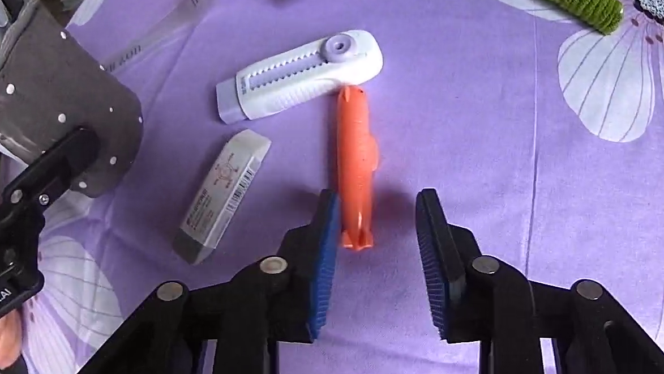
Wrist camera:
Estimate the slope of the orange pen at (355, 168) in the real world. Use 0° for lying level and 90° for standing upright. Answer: 3°.
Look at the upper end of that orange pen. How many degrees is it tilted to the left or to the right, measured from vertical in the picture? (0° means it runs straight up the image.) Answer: To the left by 2°.
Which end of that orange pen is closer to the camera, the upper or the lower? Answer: The lower end.
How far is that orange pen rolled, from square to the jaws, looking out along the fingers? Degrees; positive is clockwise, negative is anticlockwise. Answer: -4
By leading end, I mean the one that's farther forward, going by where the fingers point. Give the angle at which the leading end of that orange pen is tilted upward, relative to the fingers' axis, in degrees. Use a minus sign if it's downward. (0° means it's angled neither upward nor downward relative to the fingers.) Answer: 50
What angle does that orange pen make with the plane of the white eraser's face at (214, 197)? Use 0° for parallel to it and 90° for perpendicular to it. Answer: 3°.
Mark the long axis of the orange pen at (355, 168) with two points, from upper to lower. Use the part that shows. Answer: (353, 86) and (358, 250)
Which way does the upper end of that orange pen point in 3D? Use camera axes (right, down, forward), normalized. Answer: x=-0.01, y=-0.98, z=0.22
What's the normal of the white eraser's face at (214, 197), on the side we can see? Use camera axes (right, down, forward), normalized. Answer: x=-0.18, y=-0.26, z=-0.95
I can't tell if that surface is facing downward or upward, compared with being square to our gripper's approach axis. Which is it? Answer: Upward.
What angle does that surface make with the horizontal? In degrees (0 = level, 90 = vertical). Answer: 2°.
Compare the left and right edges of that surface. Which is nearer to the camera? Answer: The right edge.
